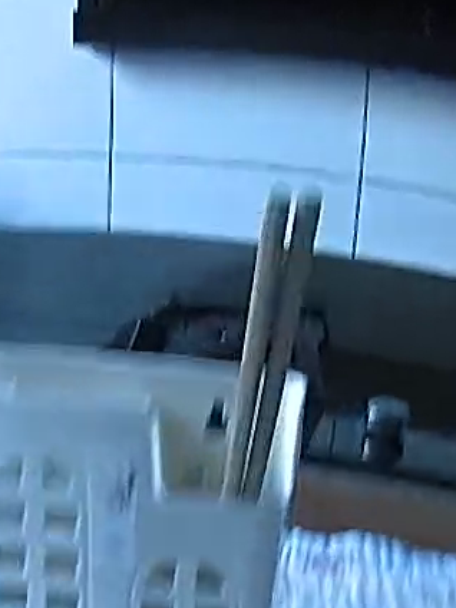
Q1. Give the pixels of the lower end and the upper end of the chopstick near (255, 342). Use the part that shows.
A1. (226, 499) and (281, 187)

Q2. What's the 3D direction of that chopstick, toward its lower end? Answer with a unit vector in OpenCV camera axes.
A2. (-0.12, 0.79, 0.60)

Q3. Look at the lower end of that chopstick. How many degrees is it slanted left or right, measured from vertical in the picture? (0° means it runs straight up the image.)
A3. 10 degrees left

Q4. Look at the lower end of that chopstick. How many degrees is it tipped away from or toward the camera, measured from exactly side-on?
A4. 41 degrees away from the camera

